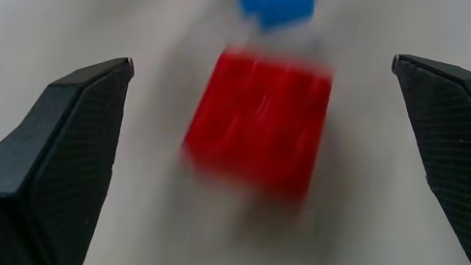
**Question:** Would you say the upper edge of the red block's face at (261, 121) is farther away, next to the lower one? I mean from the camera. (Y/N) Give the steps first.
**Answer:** Normal (right, down, forward): [-0.07, -0.36, -0.93]
Result: Y

